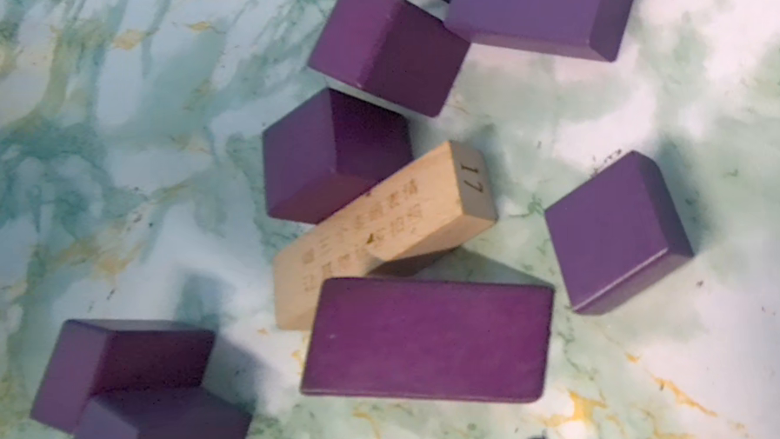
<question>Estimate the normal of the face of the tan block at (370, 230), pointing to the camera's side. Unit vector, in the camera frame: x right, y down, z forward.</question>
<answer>[-0.75, -0.19, -0.64]</answer>
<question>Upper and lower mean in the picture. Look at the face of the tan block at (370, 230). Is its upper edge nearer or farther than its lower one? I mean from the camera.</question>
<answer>farther</answer>
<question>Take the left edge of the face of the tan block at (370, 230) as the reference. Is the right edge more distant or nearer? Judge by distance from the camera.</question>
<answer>nearer</answer>
